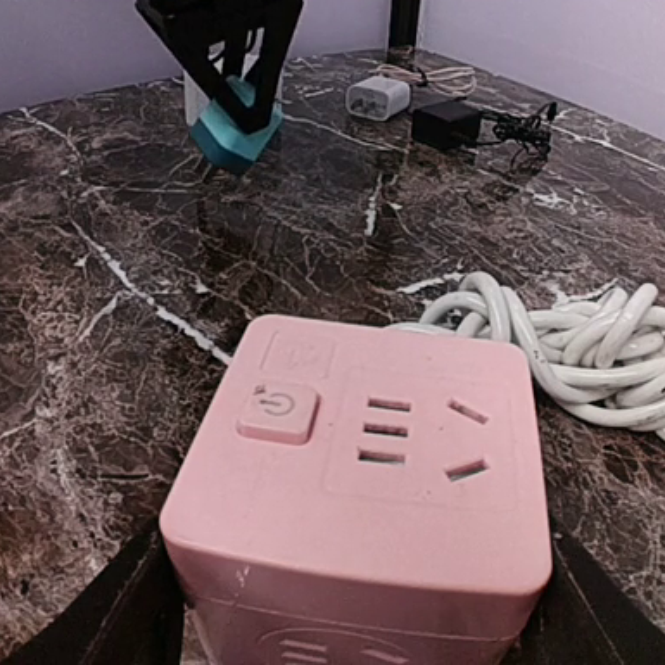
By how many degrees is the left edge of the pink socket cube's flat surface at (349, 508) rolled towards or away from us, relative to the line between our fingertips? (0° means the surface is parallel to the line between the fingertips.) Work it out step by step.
Normal (right, down, forward): (0.04, -0.78, -0.62)
Line between the fingertips: (1.00, 0.00, -0.04)
Result: towards by 4°

